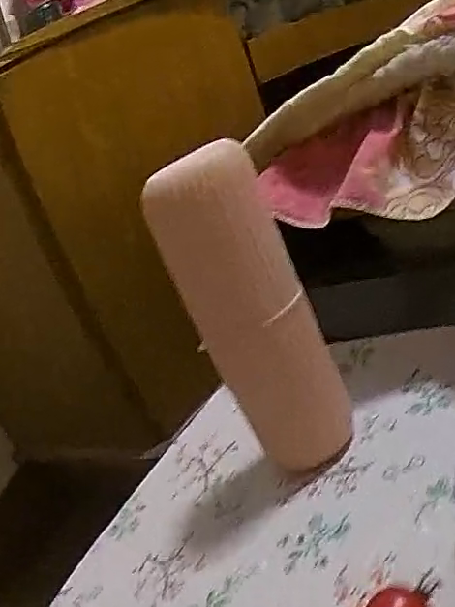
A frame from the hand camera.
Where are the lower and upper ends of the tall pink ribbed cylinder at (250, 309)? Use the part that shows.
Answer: (325, 462) and (186, 154)
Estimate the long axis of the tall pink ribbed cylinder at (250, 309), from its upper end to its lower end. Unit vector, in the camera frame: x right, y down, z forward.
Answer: (0.44, 0.85, 0.29)
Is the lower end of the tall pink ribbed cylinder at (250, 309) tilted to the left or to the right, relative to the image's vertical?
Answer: Right.
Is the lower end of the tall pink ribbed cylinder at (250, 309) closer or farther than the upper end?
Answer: Farther.
